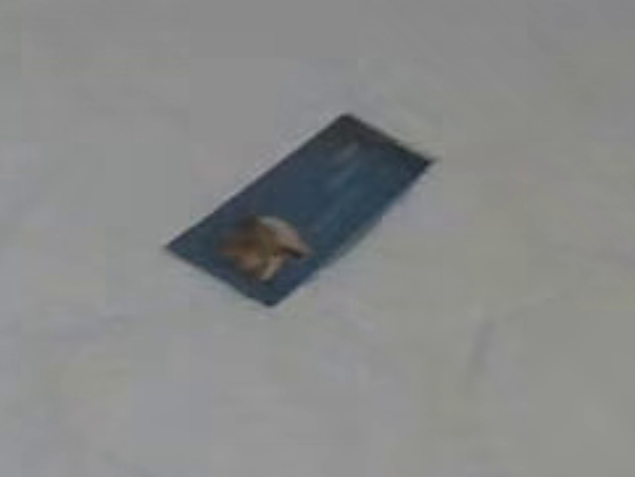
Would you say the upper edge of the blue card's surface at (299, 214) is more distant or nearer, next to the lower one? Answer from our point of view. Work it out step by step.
Normal (right, down, forward): [0.18, -0.79, -0.59]
Result: more distant
